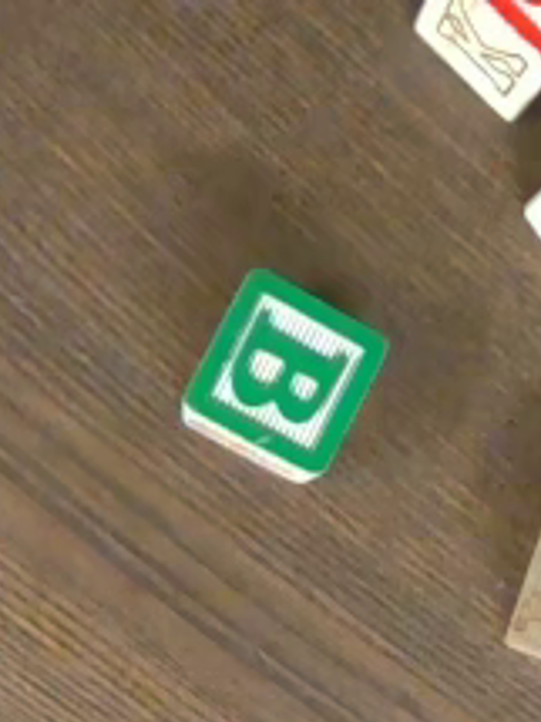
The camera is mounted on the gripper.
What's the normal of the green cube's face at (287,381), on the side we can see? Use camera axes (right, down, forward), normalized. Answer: (0.04, -0.12, -0.99)
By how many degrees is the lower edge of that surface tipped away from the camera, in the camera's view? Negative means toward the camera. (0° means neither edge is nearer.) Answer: -6
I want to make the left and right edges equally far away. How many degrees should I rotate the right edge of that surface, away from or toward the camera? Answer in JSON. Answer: {"turn": "toward", "degrees": 3}
